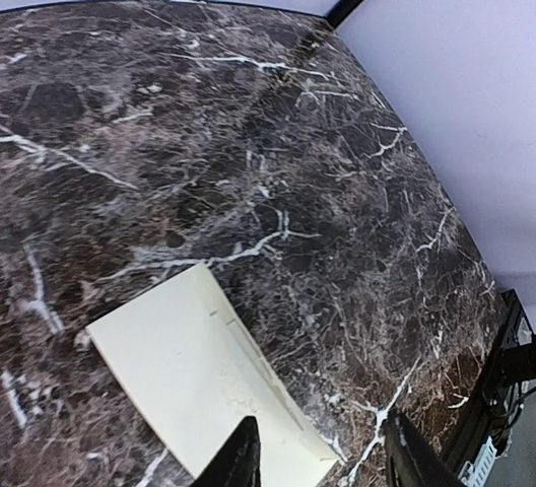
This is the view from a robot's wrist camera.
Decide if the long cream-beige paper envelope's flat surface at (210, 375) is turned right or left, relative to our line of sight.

Right.

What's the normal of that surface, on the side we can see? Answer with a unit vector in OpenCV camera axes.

(0.48, -0.36, -0.80)

